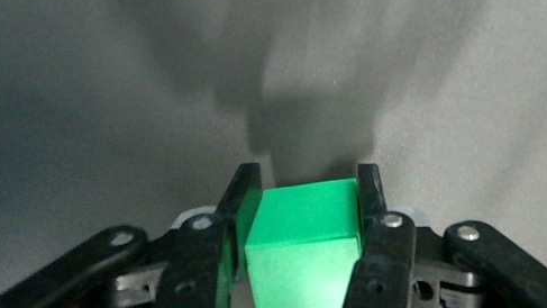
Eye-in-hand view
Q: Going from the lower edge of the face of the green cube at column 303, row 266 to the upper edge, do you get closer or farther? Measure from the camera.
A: closer
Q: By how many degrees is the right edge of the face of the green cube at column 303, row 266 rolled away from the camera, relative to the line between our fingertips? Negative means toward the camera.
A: 3
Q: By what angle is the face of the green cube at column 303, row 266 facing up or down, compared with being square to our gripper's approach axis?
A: down by 8°
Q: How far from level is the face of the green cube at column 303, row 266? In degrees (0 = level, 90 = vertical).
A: 5°
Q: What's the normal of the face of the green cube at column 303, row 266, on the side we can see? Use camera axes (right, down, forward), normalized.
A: [-0.07, 0.45, -0.89]
